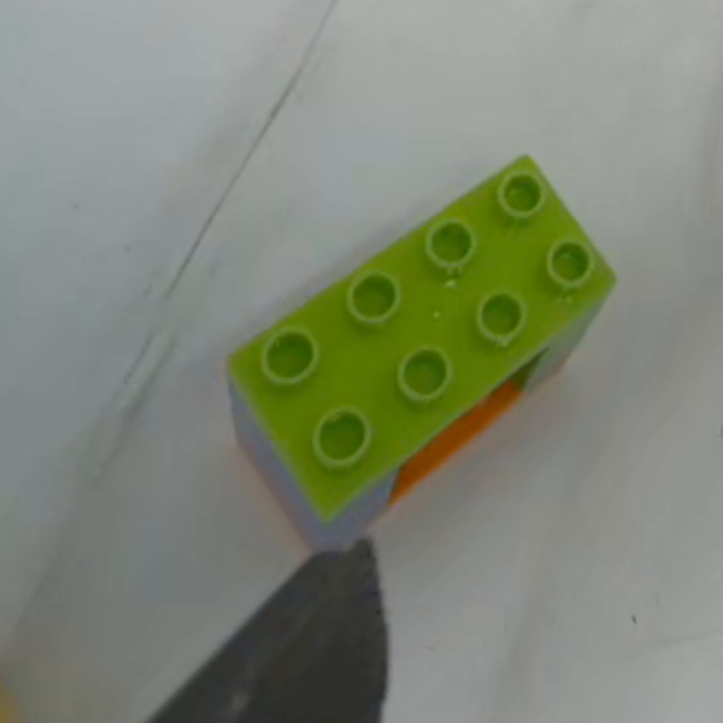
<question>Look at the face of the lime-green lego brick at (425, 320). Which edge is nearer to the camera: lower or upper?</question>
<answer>lower</answer>
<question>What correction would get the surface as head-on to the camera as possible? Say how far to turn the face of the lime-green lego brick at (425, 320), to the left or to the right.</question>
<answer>turn it 4 deg left</answer>
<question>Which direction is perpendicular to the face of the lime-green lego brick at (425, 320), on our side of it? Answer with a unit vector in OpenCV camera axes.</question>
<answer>[0.02, -0.28, -0.96]</answer>
